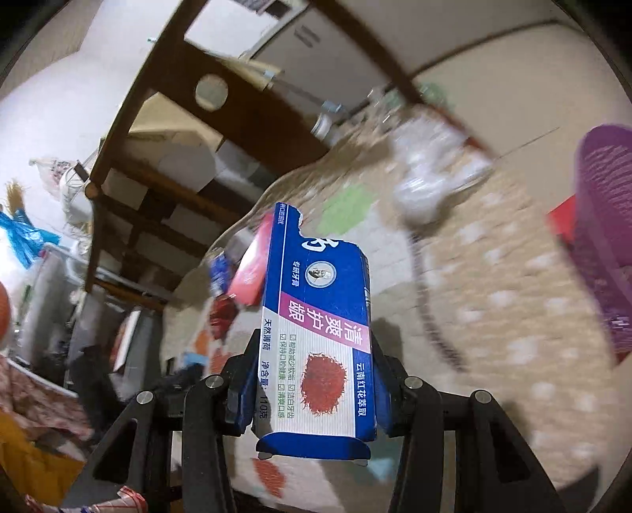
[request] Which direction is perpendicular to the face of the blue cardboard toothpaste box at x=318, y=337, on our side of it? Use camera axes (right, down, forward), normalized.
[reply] (0.12, -0.58, -0.81)
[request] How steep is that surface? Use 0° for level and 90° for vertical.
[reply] 54 deg.
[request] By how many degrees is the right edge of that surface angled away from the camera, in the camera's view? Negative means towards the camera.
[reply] 8
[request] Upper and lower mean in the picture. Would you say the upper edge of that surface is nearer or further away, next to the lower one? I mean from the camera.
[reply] Further away.
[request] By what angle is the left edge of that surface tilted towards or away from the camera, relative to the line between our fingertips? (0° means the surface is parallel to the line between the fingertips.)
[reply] 5 deg towards the camera.
